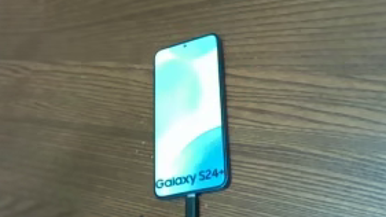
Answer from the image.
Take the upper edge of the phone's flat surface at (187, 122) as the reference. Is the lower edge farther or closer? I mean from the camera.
closer
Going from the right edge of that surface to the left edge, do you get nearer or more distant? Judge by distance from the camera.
more distant
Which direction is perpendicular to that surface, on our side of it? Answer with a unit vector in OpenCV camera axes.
x=-0.50, y=-0.35, z=-0.79
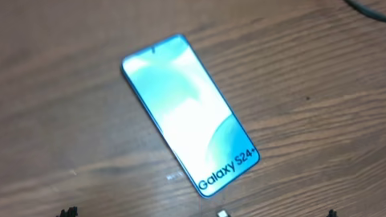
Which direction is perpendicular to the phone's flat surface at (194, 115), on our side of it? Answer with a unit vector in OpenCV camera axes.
x=0.19, y=-0.27, z=-0.94
